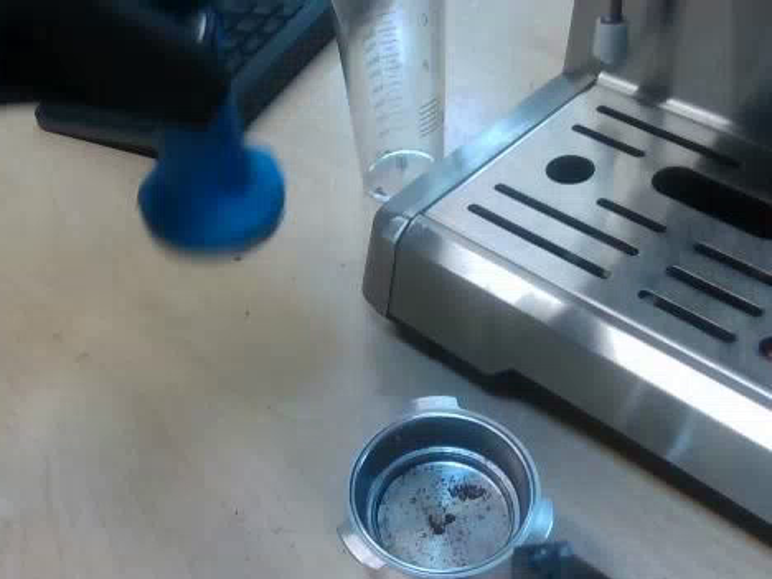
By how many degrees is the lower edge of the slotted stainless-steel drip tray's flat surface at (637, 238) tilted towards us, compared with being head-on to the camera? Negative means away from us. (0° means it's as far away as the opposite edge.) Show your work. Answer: Normal (right, down, forward): [-0.09, -0.71, -0.70]
Result: 48
